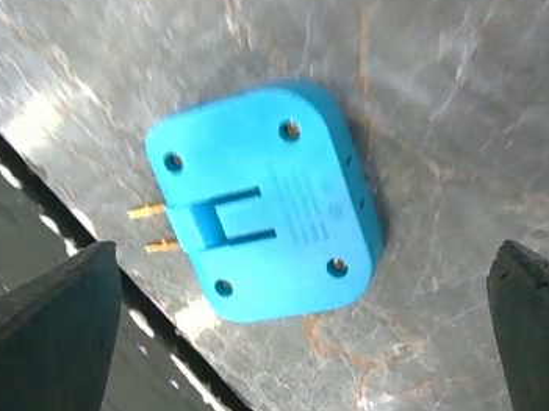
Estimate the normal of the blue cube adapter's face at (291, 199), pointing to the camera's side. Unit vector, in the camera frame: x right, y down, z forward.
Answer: [-0.31, 0.38, -0.87]
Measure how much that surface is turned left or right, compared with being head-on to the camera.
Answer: left by 18°
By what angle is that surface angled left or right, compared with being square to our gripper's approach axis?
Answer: left by 18°
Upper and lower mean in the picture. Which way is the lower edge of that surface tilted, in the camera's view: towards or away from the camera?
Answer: away from the camera
